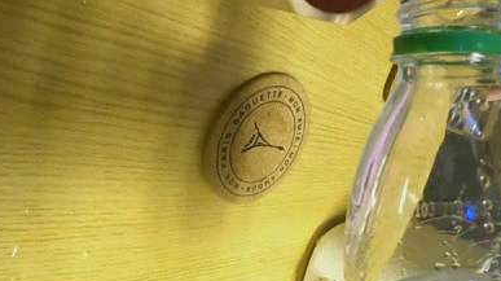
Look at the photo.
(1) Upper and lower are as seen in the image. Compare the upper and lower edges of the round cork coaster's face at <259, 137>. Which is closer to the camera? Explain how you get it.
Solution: Normal (right, down, forward): x=0.70, y=0.27, z=-0.66
Result: Upper.
